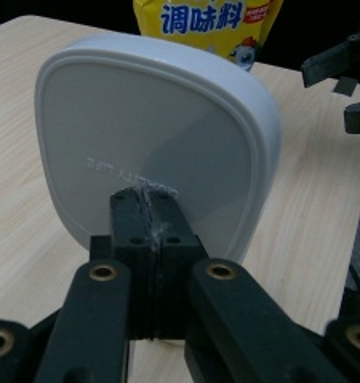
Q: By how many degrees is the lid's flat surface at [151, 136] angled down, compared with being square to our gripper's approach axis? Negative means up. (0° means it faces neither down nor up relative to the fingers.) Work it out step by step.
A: Normal (right, down, forward): (-0.34, 0.50, -0.79)
Fingers: (-0.18, -0.30, 0.94)
Result: 18
